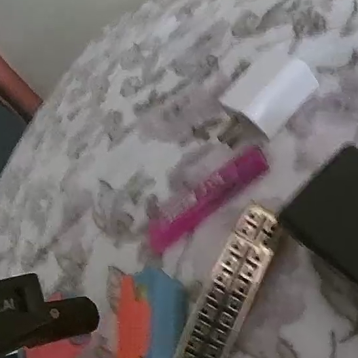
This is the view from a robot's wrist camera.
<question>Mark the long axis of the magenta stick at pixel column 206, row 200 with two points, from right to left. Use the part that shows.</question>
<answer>column 265, row 154 and column 150, row 250</answer>
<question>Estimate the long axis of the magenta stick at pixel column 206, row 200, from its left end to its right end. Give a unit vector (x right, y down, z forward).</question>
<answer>[0.72, -0.60, -0.34]</answer>
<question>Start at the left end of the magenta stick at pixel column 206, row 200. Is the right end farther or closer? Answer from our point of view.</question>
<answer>closer</answer>
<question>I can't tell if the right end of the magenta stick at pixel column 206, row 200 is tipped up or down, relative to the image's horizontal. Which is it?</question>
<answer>up</answer>
